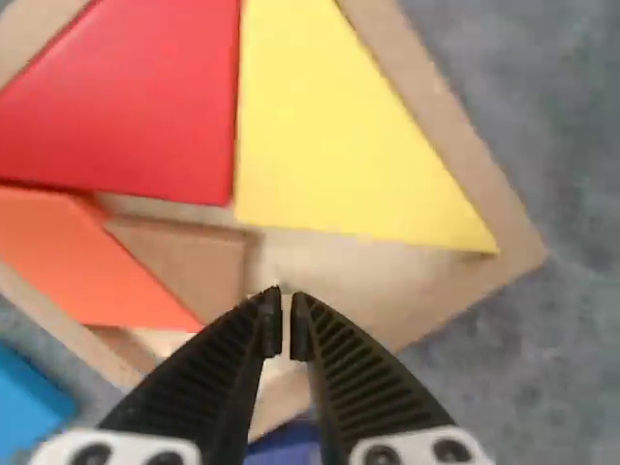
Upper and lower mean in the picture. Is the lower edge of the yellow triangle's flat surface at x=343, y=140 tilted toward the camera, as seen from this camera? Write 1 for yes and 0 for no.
0
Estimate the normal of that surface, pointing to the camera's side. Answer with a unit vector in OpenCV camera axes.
[0.04, 0.41, -0.91]
